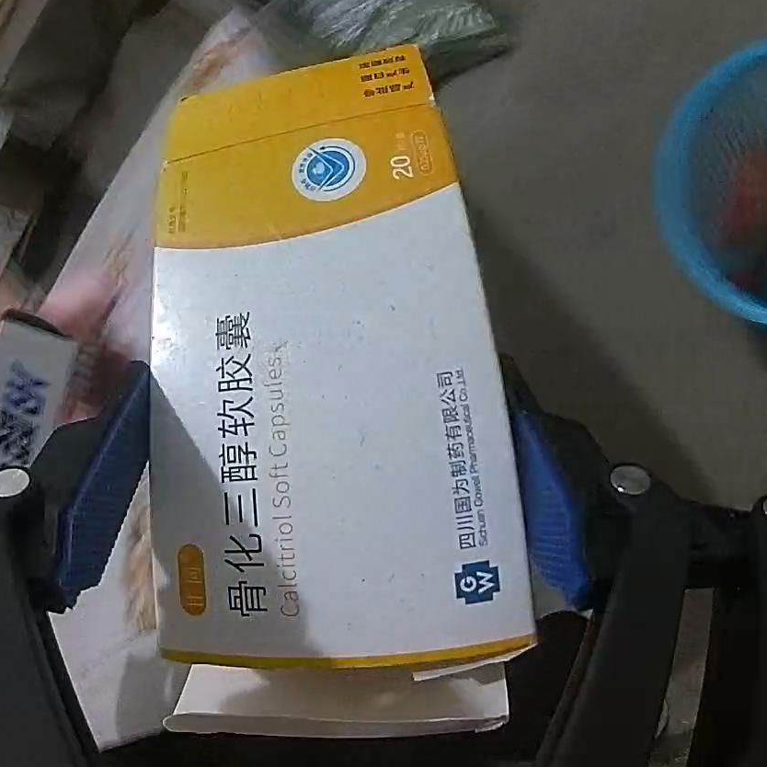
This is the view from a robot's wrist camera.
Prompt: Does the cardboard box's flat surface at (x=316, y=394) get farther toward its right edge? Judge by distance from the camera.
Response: No.

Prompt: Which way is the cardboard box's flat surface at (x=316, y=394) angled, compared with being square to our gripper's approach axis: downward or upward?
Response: Up.

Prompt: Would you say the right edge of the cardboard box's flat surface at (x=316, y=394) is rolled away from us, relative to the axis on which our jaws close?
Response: No.

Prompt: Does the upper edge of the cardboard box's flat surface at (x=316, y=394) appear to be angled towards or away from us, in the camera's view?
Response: Away.

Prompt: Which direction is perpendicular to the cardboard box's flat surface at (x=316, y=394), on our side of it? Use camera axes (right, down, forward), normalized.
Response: [-0.11, -0.22, -0.97]

